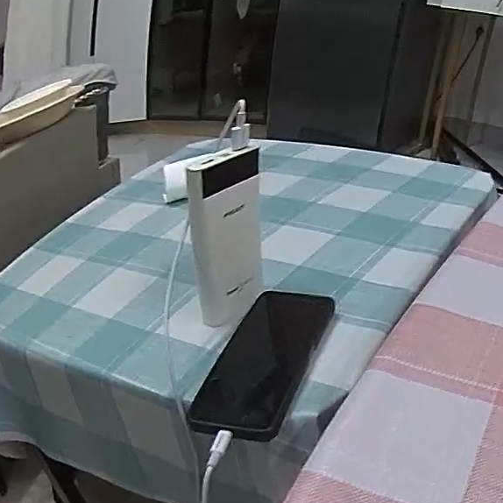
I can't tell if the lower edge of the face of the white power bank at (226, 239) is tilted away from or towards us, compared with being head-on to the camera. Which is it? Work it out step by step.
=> Normal (right, down, forward): x=0.64, y=0.25, z=-0.73
Result: away from us
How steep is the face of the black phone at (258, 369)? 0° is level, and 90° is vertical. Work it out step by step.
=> Normal (right, down, forward): x=-0.11, y=-0.88, z=-0.47
Up: x=-0.11, y=-0.88, z=-0.45
Result: 1 degree
